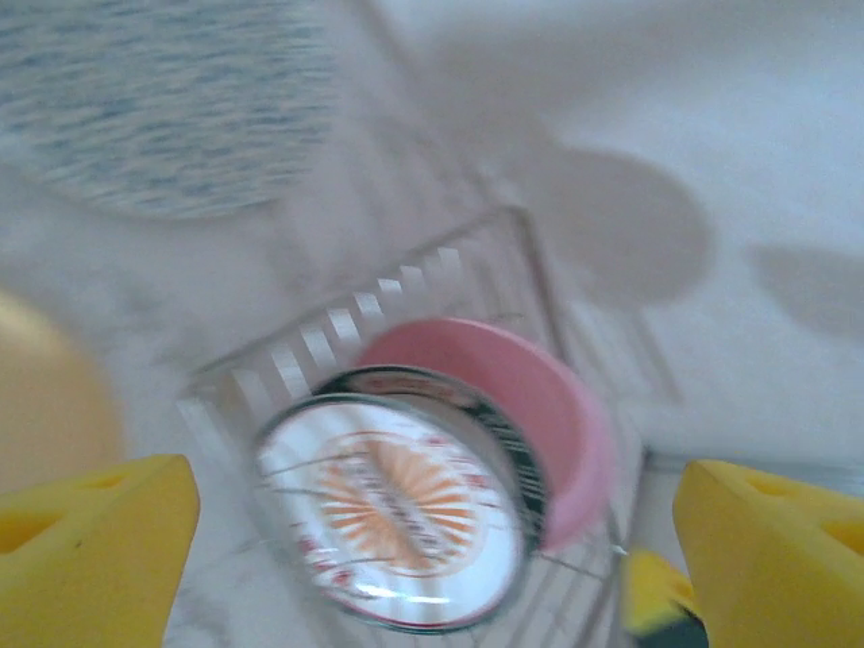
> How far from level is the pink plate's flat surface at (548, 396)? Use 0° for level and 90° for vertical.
73°
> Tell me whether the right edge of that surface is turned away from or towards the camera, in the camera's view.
Towards the camera
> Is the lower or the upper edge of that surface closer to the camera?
The upper edge
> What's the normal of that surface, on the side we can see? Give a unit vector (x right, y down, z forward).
x=-0.32, y=0.39, z=-0.86
